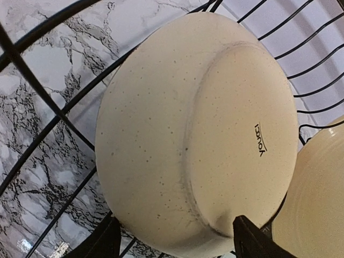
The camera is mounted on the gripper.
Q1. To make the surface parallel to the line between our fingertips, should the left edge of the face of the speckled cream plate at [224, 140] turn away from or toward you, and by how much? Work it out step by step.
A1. Normal (right, down, forward): (0.49, 0.00, -0.87)
Line between the fingertips: (1.00, -0.02, -0.03)
Result: Turn it 31 degrees away from me.

